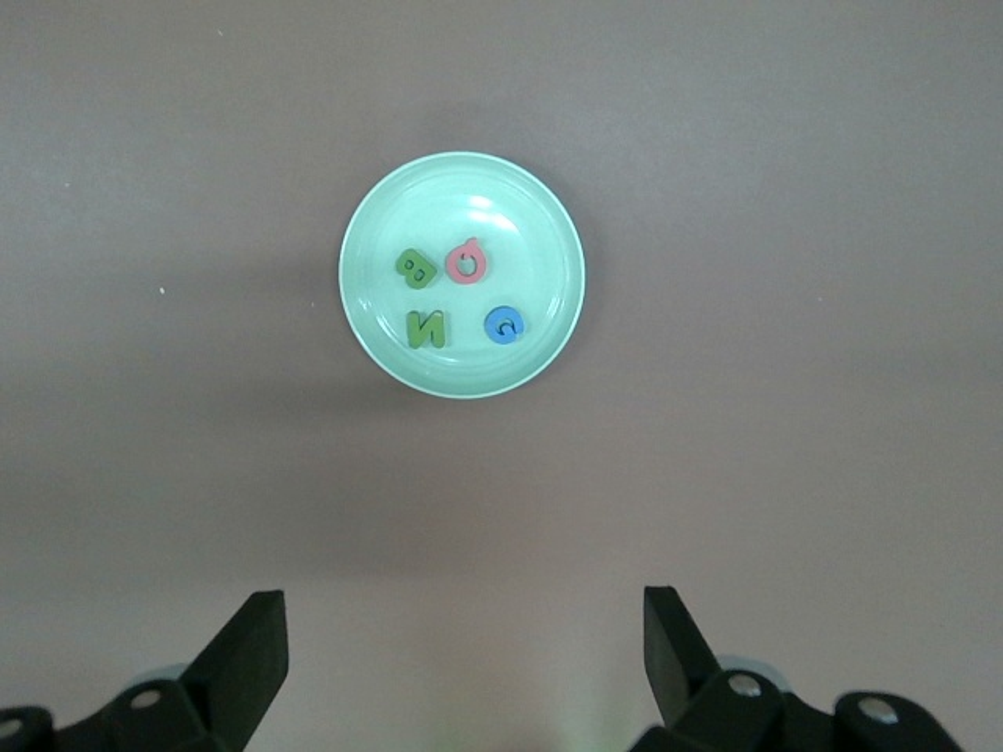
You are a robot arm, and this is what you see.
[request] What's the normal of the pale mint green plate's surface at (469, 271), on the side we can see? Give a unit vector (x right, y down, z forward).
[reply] [-0.02, 0.27, -0.96]
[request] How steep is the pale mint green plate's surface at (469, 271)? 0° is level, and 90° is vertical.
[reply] 1 degree
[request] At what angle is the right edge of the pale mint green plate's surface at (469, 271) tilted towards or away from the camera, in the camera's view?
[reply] towards by 4 degrees
